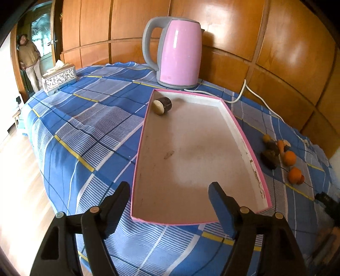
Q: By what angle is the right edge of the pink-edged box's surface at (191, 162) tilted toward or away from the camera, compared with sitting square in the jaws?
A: 5 degrees away
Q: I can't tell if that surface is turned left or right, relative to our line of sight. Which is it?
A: right
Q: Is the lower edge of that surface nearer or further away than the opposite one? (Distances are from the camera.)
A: nearer
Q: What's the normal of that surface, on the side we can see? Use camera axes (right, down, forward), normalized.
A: [0.11, -0.71, -0.70]
